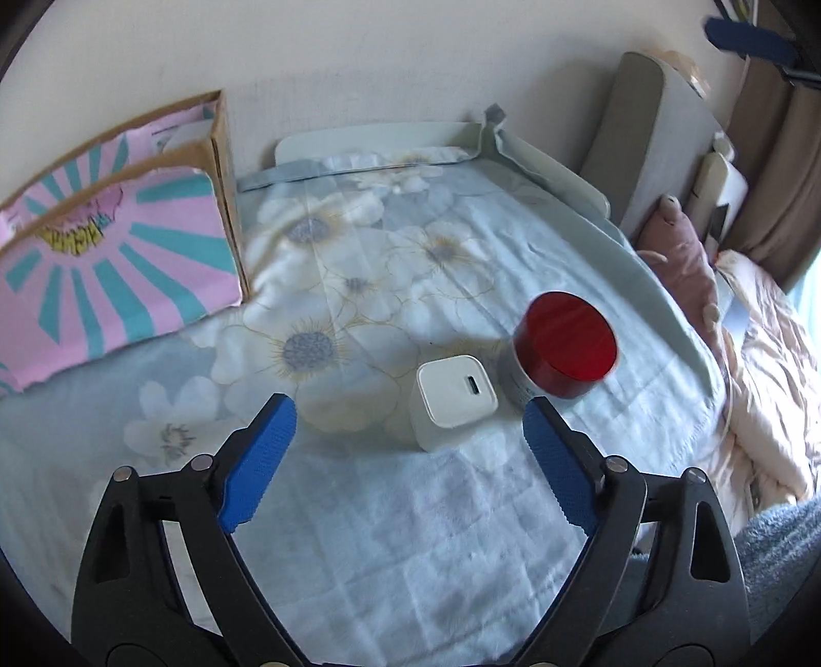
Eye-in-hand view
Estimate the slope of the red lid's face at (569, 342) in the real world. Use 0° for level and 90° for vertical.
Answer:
3°
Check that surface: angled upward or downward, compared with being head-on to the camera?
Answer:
up
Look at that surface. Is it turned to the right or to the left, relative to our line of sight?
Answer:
right
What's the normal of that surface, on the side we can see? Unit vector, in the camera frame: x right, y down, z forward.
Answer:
x=0.07, y=-0.56, z=-0.82
